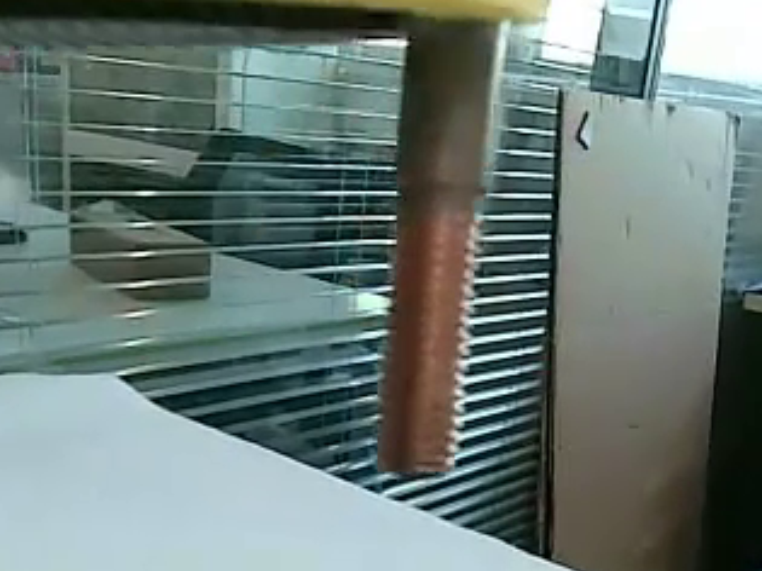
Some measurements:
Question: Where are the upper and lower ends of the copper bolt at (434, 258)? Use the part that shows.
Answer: (459, 21) and (411, 473)

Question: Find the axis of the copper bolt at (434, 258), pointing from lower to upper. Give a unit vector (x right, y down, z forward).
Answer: (0.11, -0.99, -0.01)

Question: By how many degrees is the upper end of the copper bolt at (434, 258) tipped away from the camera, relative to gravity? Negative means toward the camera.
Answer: 10

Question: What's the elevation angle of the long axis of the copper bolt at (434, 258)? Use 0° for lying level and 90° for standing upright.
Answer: 80 degrees

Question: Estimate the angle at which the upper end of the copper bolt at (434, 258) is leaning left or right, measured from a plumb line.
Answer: 1 degree right

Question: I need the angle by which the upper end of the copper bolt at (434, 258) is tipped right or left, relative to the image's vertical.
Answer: 6 degrees right

